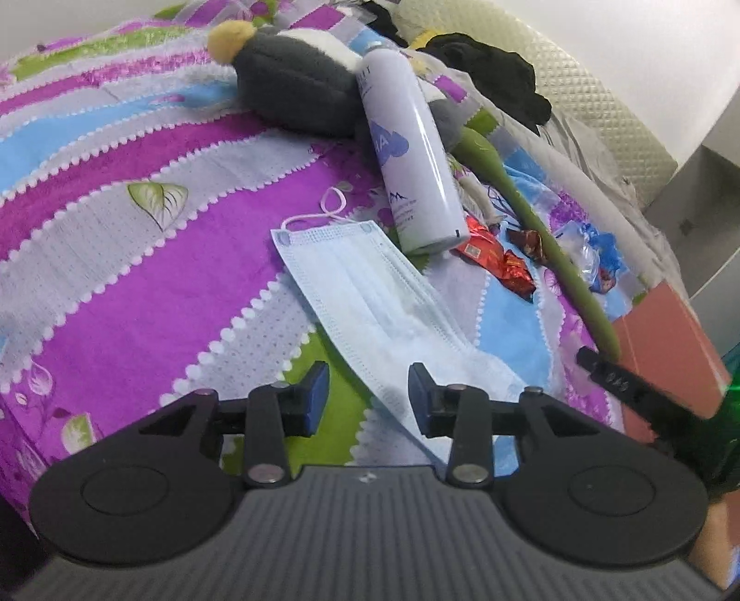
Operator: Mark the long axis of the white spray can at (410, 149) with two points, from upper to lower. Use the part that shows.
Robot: (379, 48) and (436, 254)
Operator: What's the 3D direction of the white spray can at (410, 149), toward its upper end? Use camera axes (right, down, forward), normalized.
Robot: x=-0.18, y=-0.98, z=0.08
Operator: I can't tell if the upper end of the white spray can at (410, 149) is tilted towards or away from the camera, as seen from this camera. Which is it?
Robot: Away from the camera.
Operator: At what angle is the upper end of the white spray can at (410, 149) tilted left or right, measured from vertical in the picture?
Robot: Left by 15 deg.
